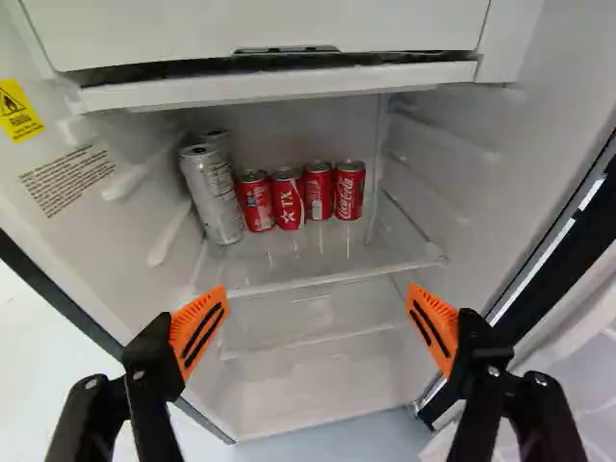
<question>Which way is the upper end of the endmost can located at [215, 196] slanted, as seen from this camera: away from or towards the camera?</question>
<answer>Towards.</answer>
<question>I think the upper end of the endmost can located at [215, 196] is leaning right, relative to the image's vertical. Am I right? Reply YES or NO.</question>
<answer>NO</answer>
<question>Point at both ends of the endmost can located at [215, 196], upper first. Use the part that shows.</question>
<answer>[196, 144] and [231, 242]</answer>
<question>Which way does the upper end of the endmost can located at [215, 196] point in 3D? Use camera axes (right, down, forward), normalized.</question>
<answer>[-0.09, -0.82, -0.56]</answer>
